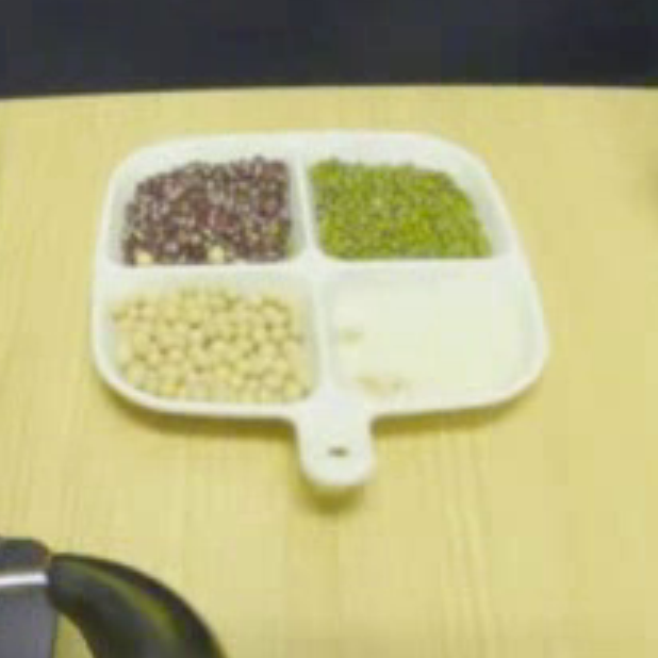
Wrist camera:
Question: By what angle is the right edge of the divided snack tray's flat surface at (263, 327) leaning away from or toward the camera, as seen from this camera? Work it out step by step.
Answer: Normal (right, down, forward): (0.06, -0.67, -0.74)
Result: 1° away

